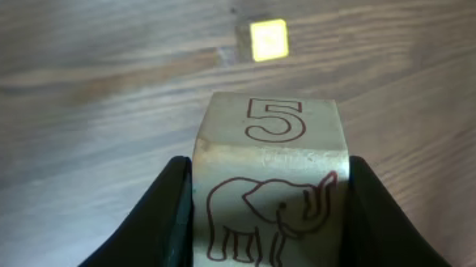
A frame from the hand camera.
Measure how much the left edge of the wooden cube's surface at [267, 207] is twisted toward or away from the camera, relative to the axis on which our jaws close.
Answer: Away from the camera by 2°
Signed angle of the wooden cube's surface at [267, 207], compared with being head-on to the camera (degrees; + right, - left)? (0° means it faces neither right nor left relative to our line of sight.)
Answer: -1
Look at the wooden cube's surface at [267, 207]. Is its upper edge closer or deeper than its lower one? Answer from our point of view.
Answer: Closer
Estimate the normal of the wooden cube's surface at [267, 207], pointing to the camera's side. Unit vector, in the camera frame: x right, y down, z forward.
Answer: (-0.08, 0.37, -0.93)
